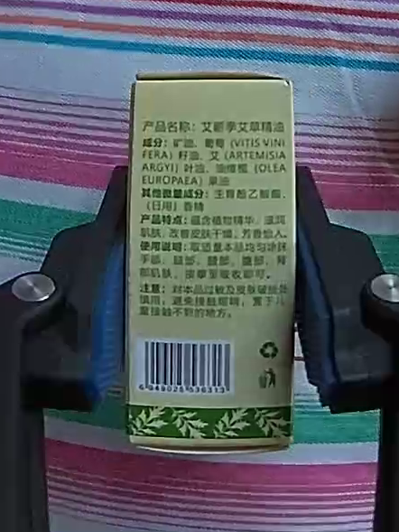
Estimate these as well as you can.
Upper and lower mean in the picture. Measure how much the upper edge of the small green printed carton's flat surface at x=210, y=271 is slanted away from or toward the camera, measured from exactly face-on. toward by 3 deg
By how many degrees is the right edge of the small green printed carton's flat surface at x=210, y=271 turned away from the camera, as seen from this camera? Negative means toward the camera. -3
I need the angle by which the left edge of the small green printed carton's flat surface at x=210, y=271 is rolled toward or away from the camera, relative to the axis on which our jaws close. away by 3 deg
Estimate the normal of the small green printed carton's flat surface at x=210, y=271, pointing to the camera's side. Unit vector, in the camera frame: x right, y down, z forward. x=-0.07, y=0.05, z=-1.00
